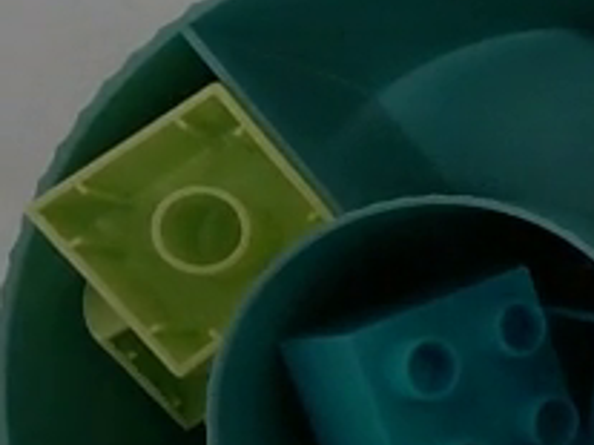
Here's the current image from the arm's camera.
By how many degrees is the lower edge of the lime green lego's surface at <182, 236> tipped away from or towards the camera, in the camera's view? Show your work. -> Normal (right, down, forward): [-0.30, -0.14, -0.95]
Result: Towards by 8°
